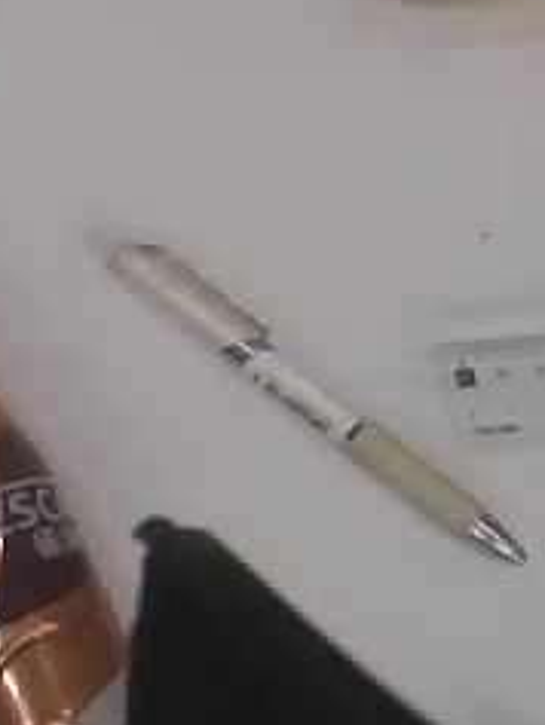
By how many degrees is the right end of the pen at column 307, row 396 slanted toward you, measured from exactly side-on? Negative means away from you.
2
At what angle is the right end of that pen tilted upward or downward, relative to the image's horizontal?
39 degrees downward.
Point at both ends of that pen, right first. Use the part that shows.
column 519, row 567 and column 117, row 242
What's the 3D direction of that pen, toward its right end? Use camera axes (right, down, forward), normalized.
[0.76, 0.64, -0.06]
